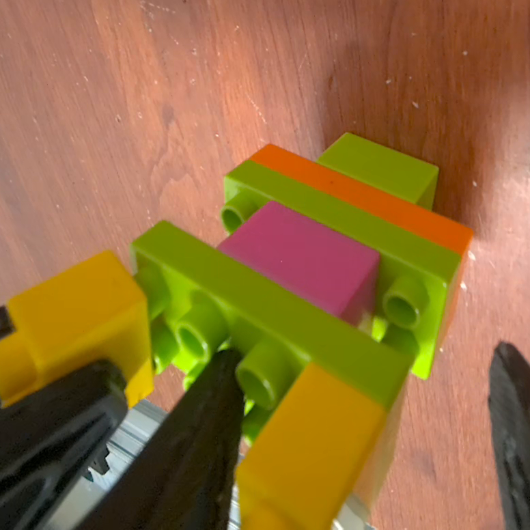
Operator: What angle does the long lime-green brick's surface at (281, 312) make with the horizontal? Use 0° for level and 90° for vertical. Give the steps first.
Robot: Normal (right, down, forward): [-0.09, -0.60, -0.80]
Up: [-0.61, 0.58, -0.54]
Result: 82°
